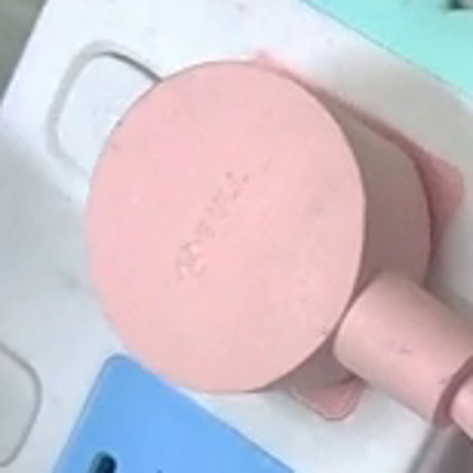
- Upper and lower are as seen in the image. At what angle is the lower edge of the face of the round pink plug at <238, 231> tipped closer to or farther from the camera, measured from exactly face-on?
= 7° closer
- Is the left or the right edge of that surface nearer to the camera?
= right
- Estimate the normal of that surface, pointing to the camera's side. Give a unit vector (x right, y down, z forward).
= (-0.54, -0.09, -0.84)
